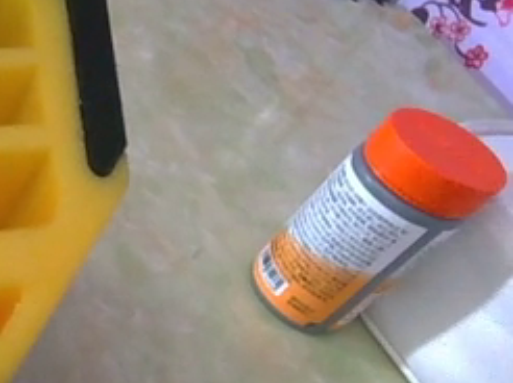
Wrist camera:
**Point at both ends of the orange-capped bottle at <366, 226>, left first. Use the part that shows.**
<276, 314> and <466, 130>

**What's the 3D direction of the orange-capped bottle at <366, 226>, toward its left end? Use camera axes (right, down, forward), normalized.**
[-0.52, 0.68, 0.51]

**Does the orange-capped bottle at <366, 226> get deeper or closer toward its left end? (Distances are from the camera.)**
Deeper

